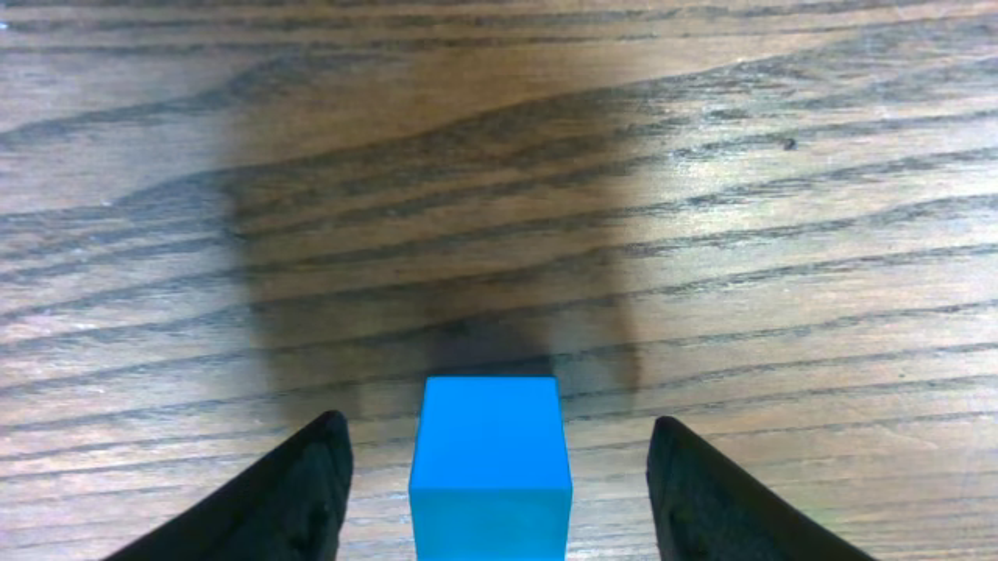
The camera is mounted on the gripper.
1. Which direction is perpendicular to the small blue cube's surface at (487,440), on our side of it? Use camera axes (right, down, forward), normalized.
[0.01, -0.83, -0.56]
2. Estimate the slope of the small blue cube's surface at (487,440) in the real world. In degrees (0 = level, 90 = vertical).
85 degrees
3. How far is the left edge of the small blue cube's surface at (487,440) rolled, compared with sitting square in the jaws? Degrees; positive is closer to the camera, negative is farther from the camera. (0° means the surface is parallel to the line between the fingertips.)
0
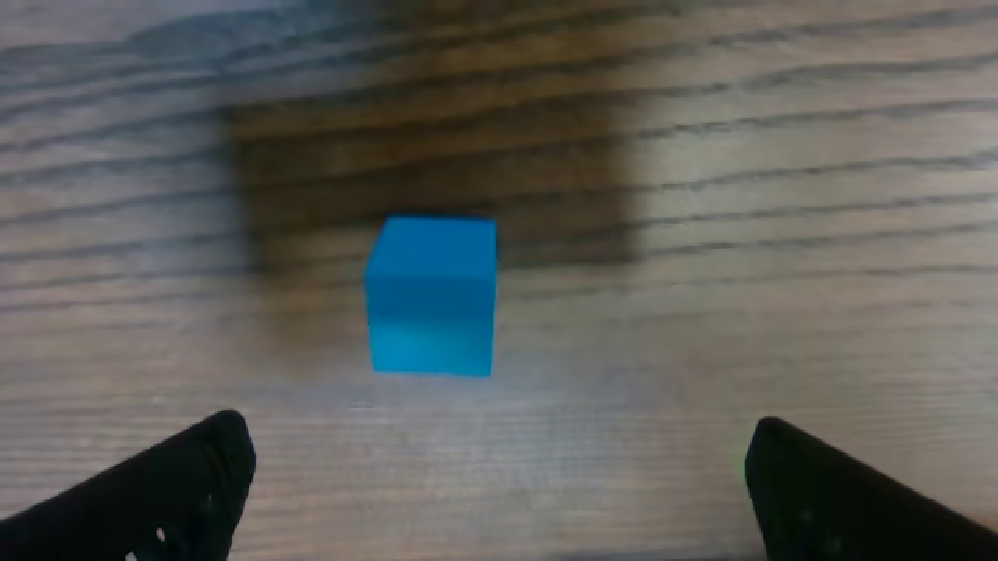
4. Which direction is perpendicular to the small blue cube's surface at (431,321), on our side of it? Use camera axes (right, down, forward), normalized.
[0.01, 0.49, -0.87]
